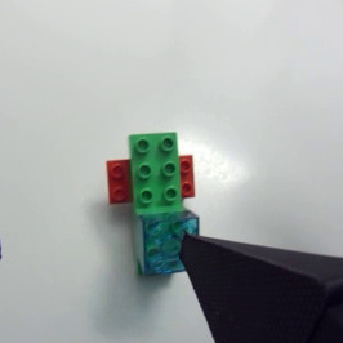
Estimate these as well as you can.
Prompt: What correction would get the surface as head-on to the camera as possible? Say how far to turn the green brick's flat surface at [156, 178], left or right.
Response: Turn it 11° left

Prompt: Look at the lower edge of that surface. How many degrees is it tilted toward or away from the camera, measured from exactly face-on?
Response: 0°

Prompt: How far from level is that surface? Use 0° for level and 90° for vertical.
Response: 27°

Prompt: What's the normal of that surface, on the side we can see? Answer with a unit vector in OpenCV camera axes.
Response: [0.24, -0.02, -0.97]

